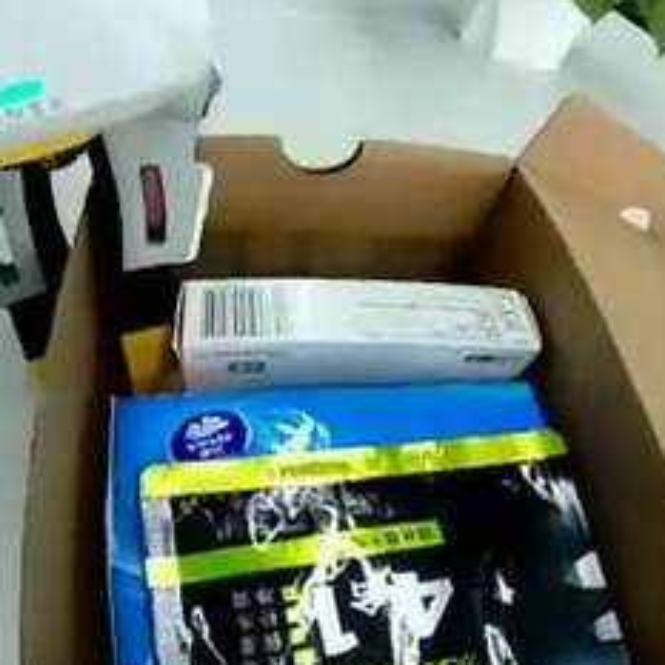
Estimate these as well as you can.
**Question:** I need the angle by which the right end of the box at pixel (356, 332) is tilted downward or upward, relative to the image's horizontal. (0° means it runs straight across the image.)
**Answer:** 1 deg upward.

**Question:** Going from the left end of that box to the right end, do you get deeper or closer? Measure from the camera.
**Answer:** Deeper.

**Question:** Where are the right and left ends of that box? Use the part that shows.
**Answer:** (538, 334) and (175, 342)

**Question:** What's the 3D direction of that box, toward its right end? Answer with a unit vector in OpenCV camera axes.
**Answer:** [0.99, -0.03, 0.17]

